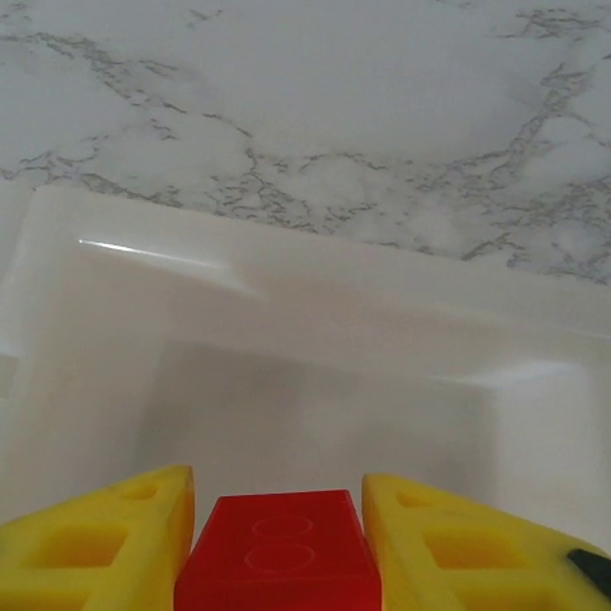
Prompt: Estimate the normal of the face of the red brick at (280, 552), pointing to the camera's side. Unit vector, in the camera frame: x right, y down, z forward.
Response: [-0.04, -1.00, -0.04]

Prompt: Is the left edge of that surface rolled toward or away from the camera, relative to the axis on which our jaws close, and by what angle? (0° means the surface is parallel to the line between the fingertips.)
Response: 3° away.

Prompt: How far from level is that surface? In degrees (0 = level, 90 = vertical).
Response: 72°.

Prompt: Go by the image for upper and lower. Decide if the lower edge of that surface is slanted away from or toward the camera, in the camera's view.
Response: Toward.

